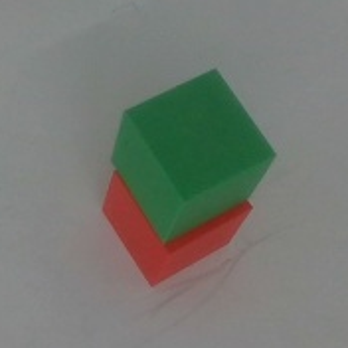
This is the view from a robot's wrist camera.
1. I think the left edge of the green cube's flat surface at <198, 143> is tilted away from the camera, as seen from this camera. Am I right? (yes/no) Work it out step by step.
Normal (right, down, forward): (0.19, -0.37, -0.91)
Result: No
